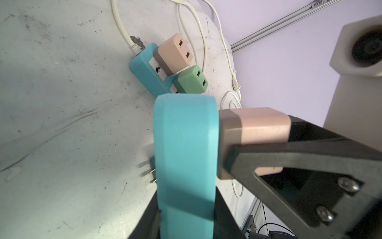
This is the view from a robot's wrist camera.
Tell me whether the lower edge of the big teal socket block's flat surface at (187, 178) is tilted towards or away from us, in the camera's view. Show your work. Normal (right, down, forward): (0.08, 0.23, -0.97)
Result: Away from us
